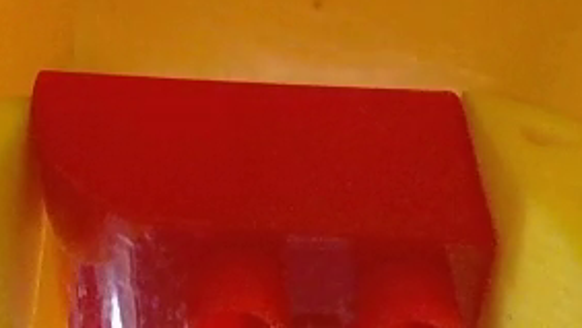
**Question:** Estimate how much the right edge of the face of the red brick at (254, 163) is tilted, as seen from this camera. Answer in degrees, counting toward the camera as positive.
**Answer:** -3

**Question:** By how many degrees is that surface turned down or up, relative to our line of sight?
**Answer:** 34 deg up

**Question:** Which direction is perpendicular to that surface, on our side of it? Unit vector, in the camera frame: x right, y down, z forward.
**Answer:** [0.07, -0.56, -0.82]

